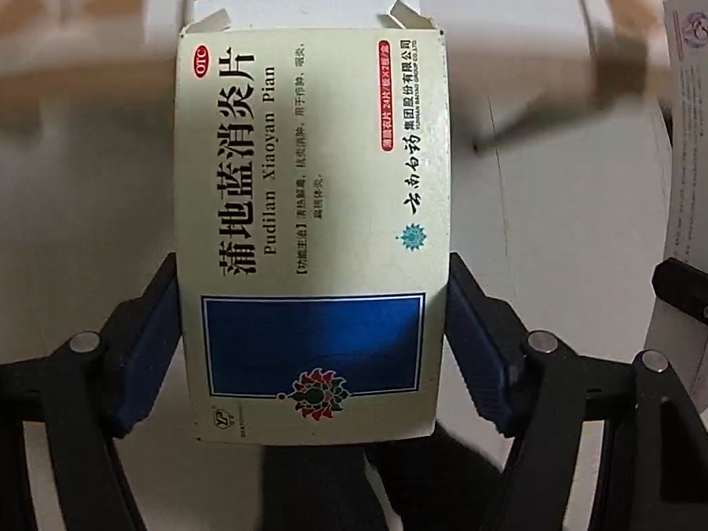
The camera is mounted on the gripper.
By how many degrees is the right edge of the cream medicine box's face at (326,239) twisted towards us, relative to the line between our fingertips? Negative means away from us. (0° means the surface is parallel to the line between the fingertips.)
0
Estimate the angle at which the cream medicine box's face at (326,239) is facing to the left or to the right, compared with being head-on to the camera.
Right by 2°.
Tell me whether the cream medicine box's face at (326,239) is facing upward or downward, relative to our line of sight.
Down.
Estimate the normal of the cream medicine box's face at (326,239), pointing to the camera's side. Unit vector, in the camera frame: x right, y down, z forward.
(0.11, 0.21, -0.97)
